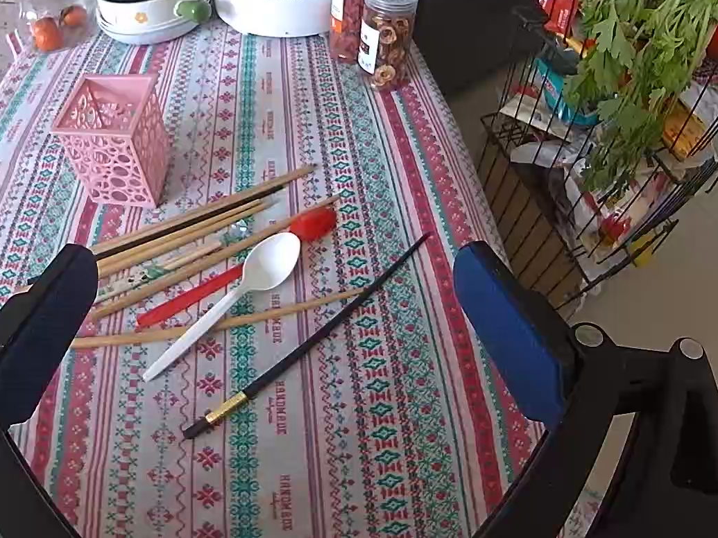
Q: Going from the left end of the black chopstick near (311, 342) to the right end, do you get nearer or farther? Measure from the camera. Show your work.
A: Ends: right (427, 233); left (184, 437)
Axis, left to right (right, down, forward): [0.67, -0.60, 0.44]
Result: Farther
